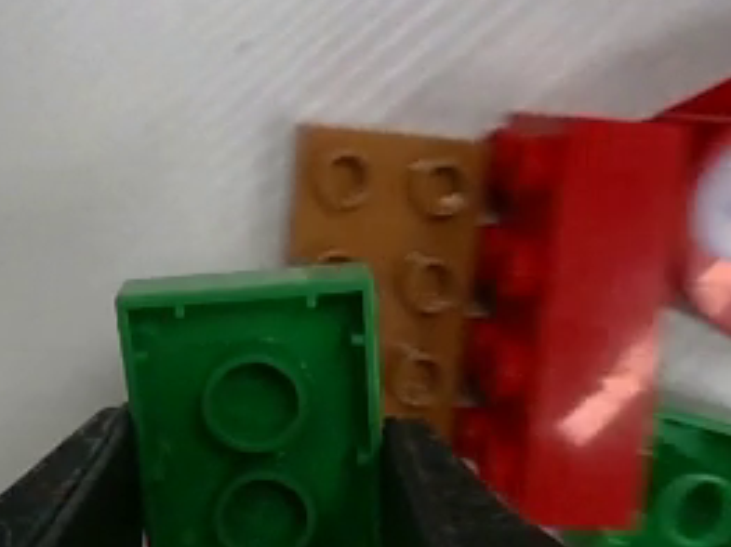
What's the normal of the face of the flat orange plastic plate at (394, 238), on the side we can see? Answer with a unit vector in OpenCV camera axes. (0.06, 0.14, -0.99)
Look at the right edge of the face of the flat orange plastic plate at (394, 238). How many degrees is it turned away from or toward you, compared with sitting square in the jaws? 0 degrees
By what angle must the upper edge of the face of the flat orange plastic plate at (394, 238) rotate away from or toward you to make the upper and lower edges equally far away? turn it 6 degrees away from me
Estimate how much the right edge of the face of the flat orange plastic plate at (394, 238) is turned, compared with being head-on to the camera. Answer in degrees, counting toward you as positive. -5
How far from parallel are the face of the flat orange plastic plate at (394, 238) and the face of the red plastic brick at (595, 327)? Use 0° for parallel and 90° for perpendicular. 5 degrees
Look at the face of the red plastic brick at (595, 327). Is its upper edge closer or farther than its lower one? closer
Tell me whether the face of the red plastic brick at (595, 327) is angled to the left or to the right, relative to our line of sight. to the right
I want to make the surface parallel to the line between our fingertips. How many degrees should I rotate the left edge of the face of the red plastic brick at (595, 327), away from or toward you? turn it 5 degrees away from me
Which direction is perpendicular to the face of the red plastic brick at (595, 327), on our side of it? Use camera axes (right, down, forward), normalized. (0.15, 0.17, -0.97)
